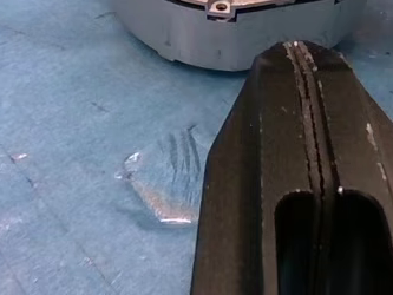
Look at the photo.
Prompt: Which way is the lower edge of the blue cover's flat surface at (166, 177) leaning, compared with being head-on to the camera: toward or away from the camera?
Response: toward

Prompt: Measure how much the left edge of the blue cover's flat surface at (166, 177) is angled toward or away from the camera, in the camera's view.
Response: away by 4 deg

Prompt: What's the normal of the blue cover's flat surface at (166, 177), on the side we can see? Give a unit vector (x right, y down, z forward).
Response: (-0.01, -0.64, -0.77)

